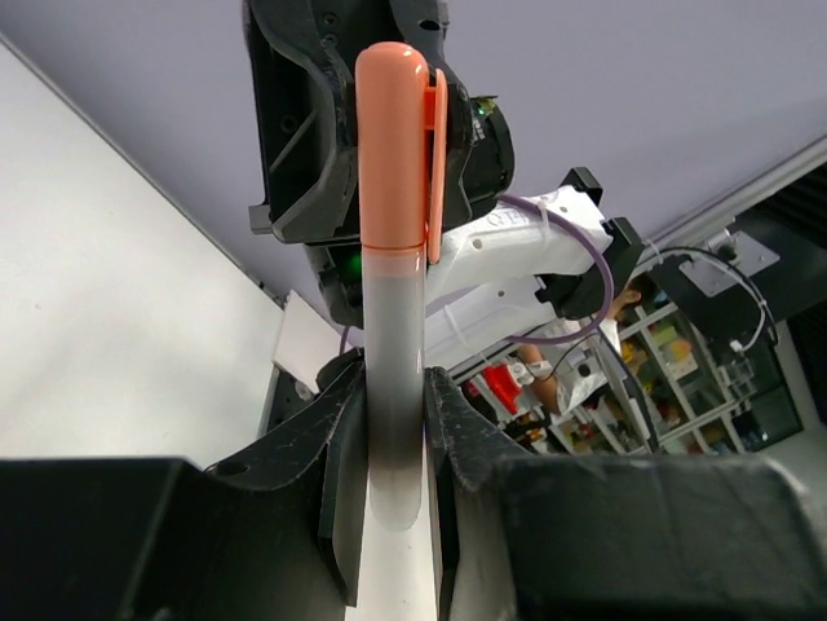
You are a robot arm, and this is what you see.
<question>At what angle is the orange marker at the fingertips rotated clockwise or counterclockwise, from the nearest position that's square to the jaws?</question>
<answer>Clockwise by 3 degrees</answer>
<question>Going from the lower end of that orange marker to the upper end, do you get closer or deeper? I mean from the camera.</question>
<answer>Closer</answer>
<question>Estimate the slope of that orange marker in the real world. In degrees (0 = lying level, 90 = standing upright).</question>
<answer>37 degrees</answer>
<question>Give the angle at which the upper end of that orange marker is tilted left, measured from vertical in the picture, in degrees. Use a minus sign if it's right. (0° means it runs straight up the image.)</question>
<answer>-1</answer>
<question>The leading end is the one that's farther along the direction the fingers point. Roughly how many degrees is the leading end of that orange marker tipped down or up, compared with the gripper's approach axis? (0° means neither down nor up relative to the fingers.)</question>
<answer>Up by 60 degrees</answer>
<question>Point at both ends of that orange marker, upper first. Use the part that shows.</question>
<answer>[402, 43] and [392, 528]</answer>
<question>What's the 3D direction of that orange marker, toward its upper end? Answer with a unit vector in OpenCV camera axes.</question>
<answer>(0.03, -0.94, -0.34)</answer>
